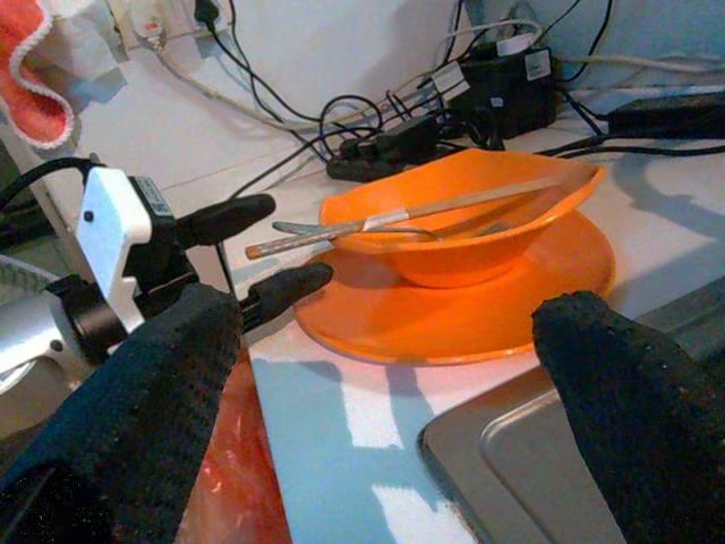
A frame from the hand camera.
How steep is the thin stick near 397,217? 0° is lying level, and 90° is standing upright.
10°
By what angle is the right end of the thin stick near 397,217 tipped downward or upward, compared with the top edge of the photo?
Upward by 14°
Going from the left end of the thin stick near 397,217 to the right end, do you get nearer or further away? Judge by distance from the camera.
Further away
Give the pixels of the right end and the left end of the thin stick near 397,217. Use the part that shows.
559,178 and 246,253
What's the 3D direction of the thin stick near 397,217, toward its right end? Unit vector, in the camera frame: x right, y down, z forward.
x=0.96, y=-0.25, z=0.16
